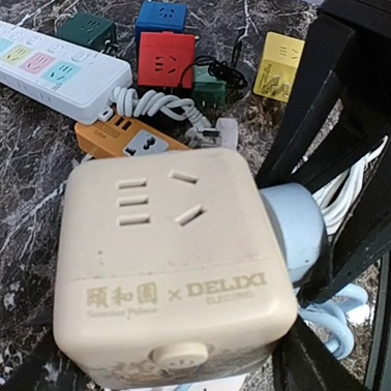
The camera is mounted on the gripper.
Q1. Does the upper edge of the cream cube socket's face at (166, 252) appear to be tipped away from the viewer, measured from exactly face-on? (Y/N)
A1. Y

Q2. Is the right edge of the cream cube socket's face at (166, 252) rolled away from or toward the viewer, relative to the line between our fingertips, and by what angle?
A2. Away by 1 deg

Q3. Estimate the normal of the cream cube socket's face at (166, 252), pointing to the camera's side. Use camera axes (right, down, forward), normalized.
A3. [0.04, -0.64, -0.77]

